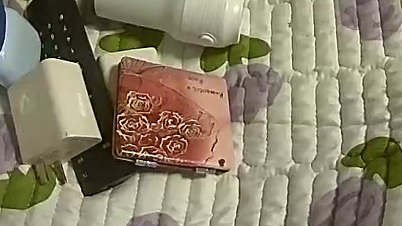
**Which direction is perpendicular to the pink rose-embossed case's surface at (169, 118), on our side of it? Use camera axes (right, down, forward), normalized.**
x=0.42, y=-0.42, z=-0.80

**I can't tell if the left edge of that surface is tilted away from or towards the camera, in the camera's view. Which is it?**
Towards the camera.

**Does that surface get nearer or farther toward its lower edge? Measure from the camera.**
Nearer.

